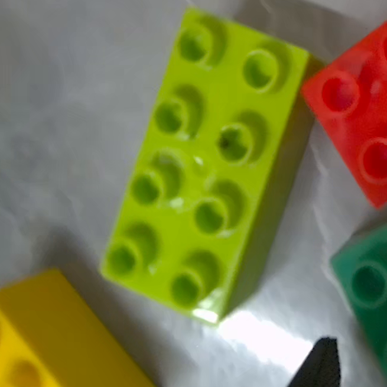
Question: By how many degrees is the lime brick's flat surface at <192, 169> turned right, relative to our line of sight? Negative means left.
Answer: -32

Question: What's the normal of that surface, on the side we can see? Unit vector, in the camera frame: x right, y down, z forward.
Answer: (-0.53, 0.13, -0.84)

